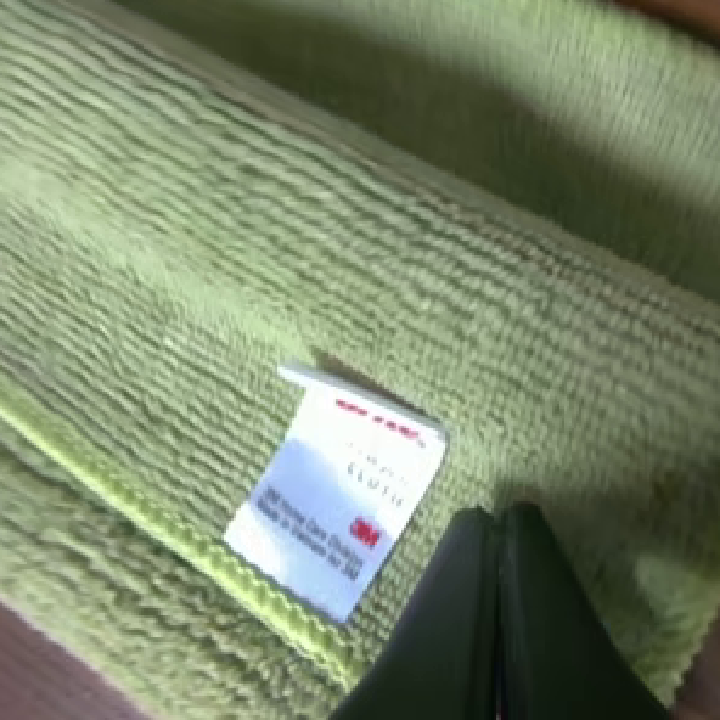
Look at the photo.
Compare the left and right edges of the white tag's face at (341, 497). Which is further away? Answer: Left.
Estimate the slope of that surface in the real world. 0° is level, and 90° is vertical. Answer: 1 degree.
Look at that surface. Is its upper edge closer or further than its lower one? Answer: Closer.
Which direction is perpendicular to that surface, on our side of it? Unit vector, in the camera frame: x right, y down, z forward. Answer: [-0.45, 0.13, -0.88]
